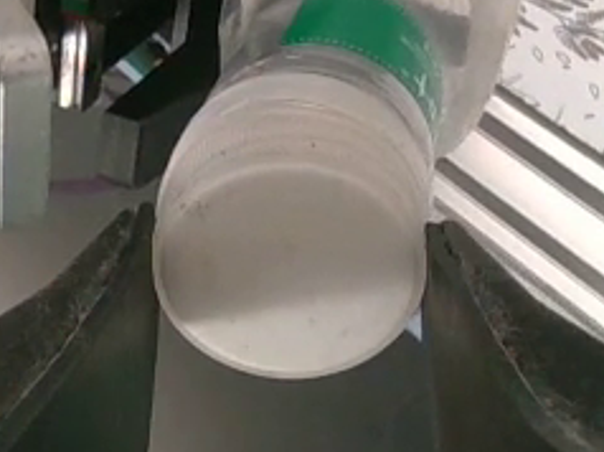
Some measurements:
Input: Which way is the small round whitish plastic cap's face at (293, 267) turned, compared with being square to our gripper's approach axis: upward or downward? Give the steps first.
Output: Normal (right, down, forward): (-0.01, 0.51, -0.86)
Fingers: (0.01, -0.84, 0.55)
Result: Up.
